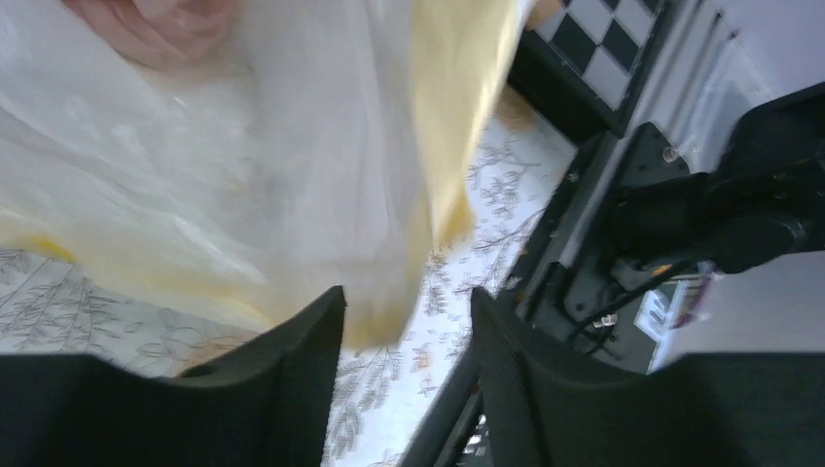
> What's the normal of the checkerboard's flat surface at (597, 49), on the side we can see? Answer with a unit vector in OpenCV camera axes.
(0.42, -0.14, -0.90)
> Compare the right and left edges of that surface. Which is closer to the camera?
the left edge
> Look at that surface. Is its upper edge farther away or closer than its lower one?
farther away
